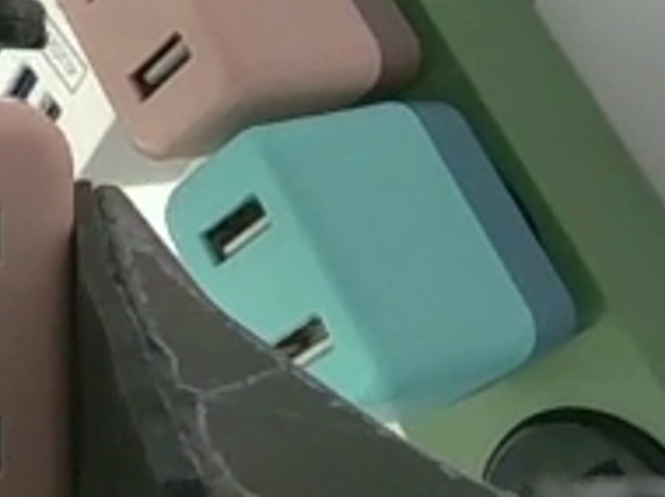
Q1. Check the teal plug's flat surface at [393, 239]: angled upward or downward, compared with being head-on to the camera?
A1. up

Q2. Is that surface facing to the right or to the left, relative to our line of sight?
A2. right

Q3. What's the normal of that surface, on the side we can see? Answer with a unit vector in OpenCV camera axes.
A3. (0.60, -0.45, -0.67)

